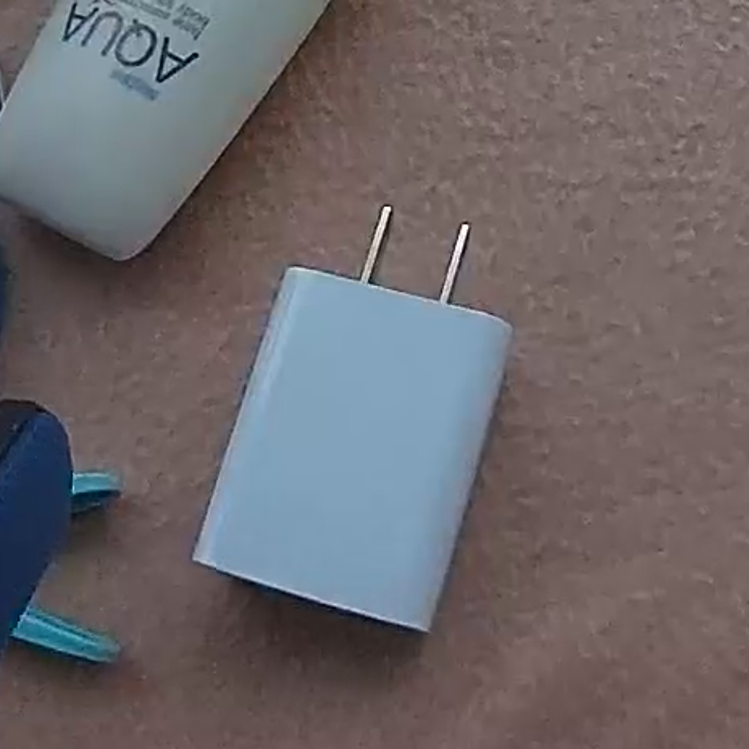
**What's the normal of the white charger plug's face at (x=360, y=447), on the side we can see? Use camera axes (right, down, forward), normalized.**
(-0.07, -0.26, -0.96)

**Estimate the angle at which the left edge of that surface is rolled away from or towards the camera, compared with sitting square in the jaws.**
1 degree away from the camera

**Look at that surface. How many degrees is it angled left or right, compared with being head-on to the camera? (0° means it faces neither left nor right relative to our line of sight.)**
5 degrees left

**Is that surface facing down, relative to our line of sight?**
no

